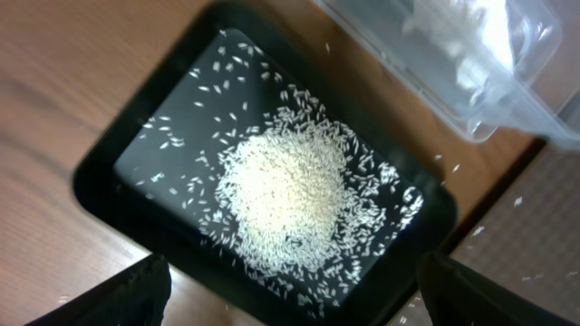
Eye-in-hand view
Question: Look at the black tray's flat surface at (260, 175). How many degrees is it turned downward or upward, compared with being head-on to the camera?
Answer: 12° down

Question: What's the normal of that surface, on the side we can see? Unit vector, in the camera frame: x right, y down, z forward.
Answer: x=0.16, y=0.16, z=-0.97

